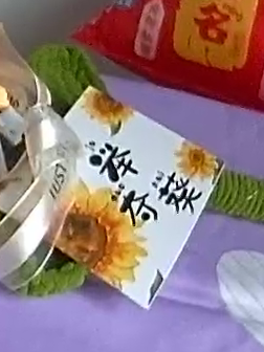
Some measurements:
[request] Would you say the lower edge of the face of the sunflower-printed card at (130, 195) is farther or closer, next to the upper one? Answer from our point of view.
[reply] Closer.
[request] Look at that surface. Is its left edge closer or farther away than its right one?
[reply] Closer.
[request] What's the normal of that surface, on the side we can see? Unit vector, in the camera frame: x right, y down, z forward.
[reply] x=0.29, y=-0.61, z=-0.74
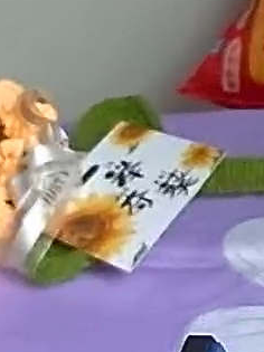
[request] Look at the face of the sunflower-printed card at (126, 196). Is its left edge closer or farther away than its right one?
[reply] Farther away.
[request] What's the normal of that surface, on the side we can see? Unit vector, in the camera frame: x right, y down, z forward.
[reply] x=-0.21, y=-0.73, z=-0.65
